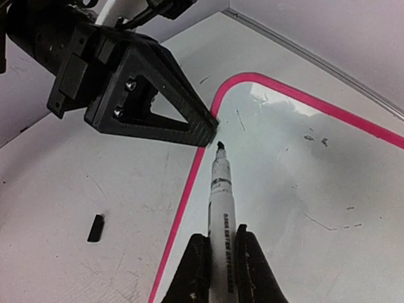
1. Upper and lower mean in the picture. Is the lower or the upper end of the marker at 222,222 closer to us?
Lower.
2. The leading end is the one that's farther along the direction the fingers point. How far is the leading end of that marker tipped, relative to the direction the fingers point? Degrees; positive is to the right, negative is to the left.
0
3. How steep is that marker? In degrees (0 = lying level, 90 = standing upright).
21°.
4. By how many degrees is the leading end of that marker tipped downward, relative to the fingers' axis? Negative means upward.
0
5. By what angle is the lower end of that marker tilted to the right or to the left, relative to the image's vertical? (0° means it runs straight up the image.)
Right by 1°.
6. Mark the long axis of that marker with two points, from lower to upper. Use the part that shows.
223,302 and 222,141
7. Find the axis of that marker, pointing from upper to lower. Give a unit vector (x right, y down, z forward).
(-0.05, 0.60, -0.80)
